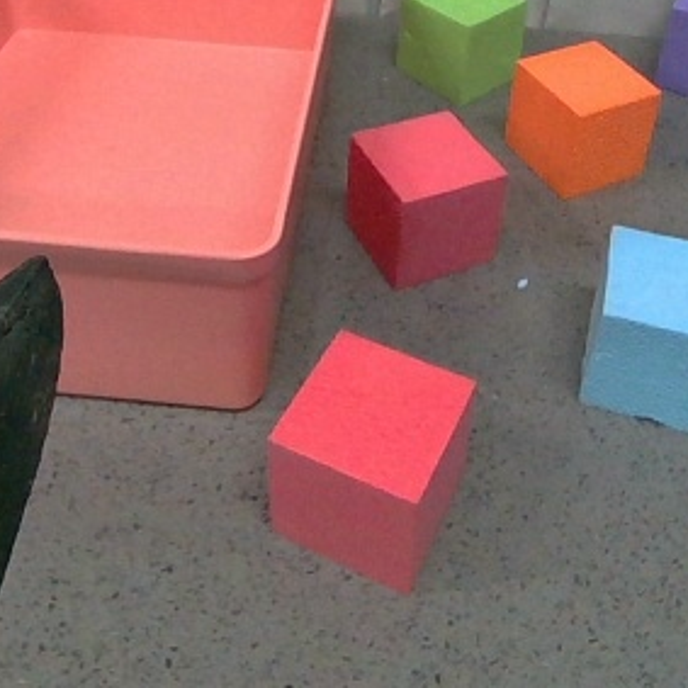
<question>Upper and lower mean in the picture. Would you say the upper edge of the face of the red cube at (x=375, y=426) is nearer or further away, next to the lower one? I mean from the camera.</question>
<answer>further away</answer>
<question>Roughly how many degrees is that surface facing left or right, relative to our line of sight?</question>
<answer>right by 4 deg</answer>
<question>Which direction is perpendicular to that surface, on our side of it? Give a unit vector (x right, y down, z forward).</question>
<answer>x=0.04, y=-0.67, z=-0.74</answer>
